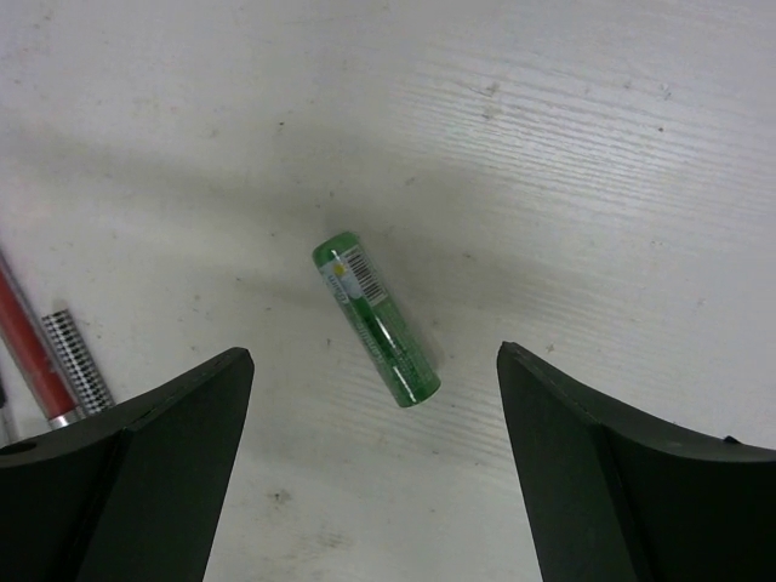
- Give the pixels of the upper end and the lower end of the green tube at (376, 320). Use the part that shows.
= (328, 240) and (424, 400)
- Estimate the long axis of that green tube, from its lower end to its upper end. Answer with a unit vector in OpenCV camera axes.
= (-0.51, -0.86, -0.10)
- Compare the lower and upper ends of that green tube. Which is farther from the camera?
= Lower
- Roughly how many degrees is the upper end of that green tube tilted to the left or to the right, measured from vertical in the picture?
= Left by 31 degrees
